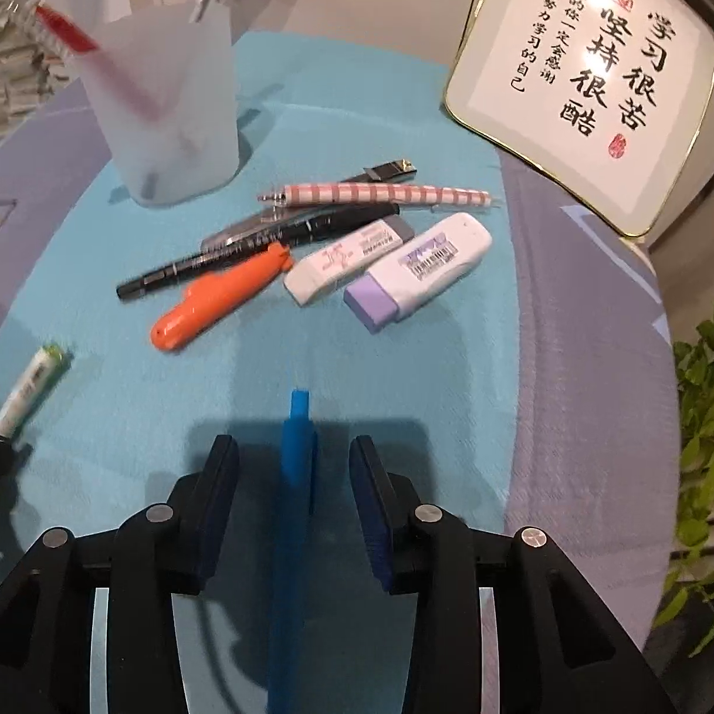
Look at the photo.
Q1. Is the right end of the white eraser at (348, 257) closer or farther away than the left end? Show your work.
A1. Ends: right (407, 221); left (289, 293)
Axis, left to right (right, down, forward): [0.76, -0.56, 0.32]
Result: farther away

